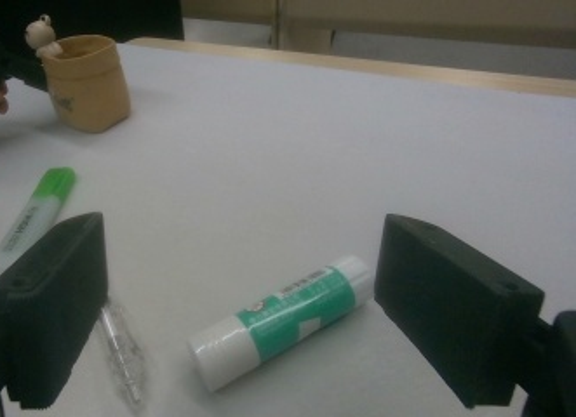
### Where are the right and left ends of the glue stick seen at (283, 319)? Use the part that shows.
(369, 270) and (197, 367)

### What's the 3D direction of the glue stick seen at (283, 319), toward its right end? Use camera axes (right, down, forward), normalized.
(0.81, -0.39, 0.45)

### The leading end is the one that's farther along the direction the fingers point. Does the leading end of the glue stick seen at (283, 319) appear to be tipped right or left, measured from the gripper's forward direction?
Right

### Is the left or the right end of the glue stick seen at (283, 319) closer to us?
The left end

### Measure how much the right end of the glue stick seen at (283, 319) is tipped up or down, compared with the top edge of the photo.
29 deg up

